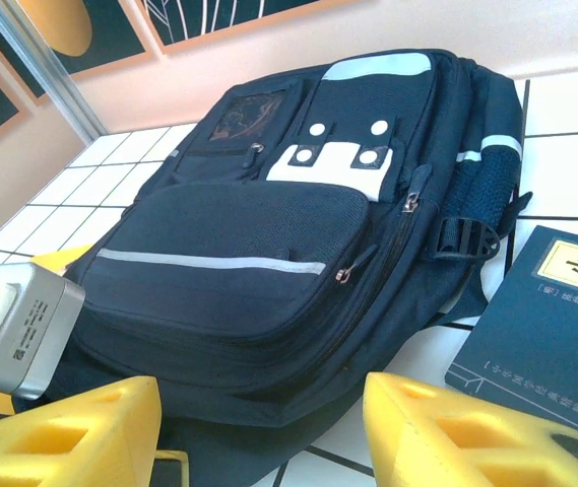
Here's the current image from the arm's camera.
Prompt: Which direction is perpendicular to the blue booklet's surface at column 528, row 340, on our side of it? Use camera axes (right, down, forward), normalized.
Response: (-0.33, -0.66, -0.68)

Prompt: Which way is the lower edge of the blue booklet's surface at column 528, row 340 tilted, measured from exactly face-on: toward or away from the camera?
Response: Toward the camera

